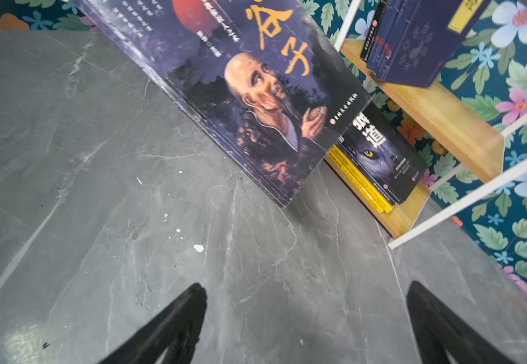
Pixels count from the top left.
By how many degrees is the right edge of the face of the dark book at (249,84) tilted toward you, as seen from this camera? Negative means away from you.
-11
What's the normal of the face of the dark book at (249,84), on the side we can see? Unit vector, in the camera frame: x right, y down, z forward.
[0.22, 0.01, -0.98]
